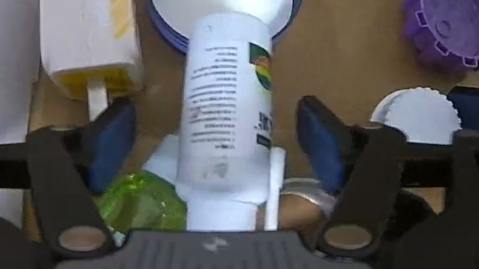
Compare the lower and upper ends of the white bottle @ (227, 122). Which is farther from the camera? Upper.
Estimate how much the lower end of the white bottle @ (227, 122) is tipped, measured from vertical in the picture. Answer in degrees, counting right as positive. 0
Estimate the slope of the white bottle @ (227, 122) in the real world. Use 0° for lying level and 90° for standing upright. 4°.
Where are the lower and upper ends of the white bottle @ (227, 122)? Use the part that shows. (226, 232) and (227, 12)
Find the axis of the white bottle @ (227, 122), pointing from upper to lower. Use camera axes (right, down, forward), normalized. (0.01, 0.96, -0.27)
